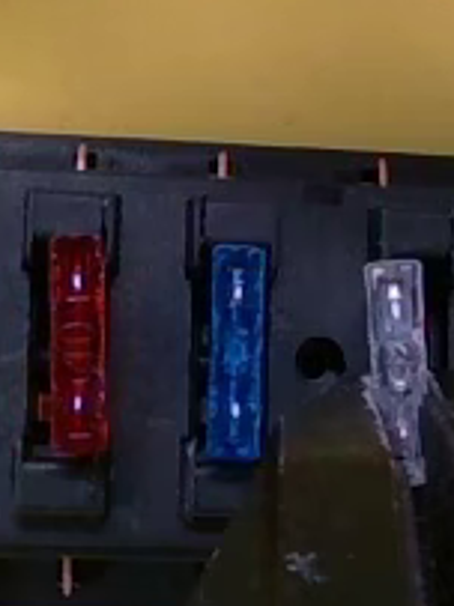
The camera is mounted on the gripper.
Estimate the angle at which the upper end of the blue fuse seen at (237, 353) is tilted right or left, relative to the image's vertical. 3 degrees right
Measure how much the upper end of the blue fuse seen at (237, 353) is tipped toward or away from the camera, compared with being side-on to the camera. 3 degrees away
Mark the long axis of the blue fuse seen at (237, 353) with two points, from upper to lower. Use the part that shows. (242, 243) and (232, 465)
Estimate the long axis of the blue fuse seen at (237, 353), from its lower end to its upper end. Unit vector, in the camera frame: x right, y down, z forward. (0.05, -0.99, 0.09)
